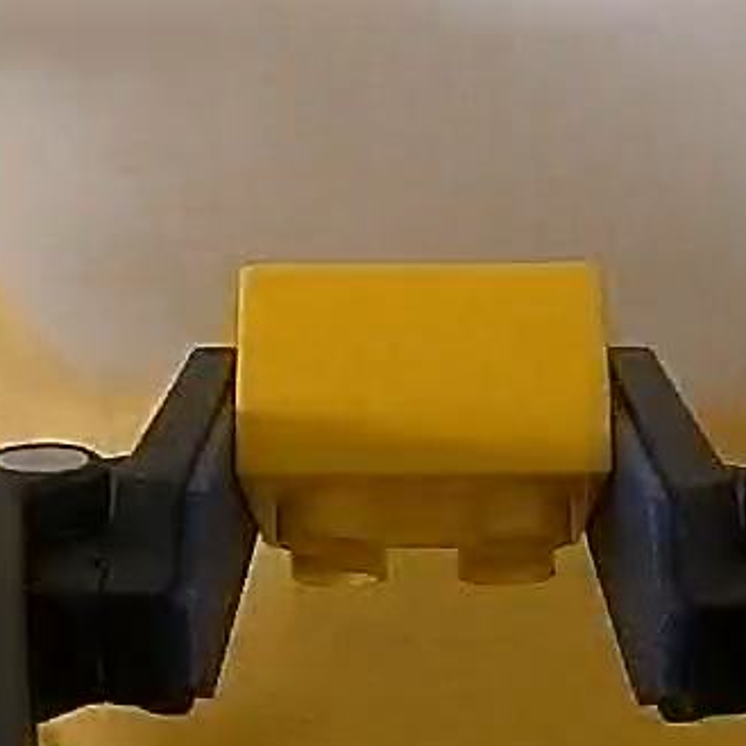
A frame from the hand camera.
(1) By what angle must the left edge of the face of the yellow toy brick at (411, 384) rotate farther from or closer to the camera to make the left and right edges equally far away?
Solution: Turn it 2 degrees closer to the camera.
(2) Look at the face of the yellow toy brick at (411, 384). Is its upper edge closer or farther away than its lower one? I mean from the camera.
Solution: Farther away.
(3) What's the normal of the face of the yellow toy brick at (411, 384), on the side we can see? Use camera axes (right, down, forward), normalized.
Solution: x=-0.05, y=-0.51, z=-0.86
